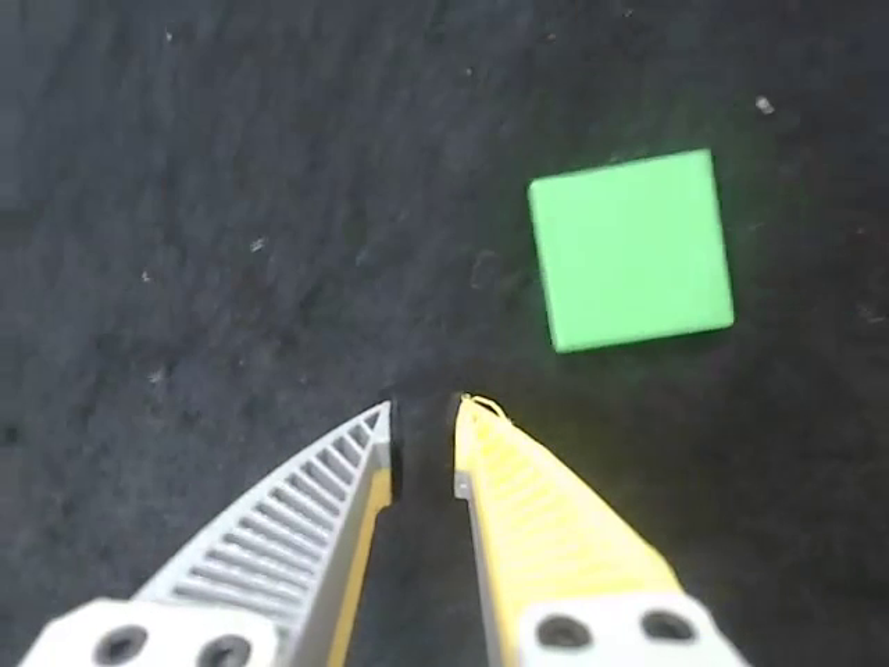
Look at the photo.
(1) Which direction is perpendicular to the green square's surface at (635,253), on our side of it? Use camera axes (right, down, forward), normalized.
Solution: (-0.08, 0.04, -1.00)
